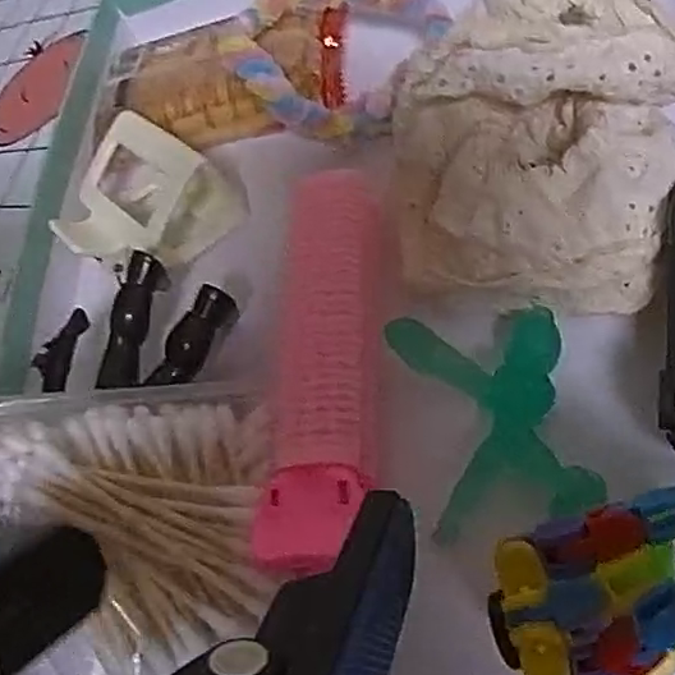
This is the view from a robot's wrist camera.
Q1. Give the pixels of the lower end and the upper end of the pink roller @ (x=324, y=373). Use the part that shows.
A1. (x=315, y=577) and (x=343, y=169)

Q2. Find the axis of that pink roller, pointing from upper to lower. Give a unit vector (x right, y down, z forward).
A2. (-0.06, 0.88, -0.46)

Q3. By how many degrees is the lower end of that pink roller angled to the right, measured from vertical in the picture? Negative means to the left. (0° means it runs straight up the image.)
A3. -4

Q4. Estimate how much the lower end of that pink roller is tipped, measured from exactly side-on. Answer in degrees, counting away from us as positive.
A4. -27

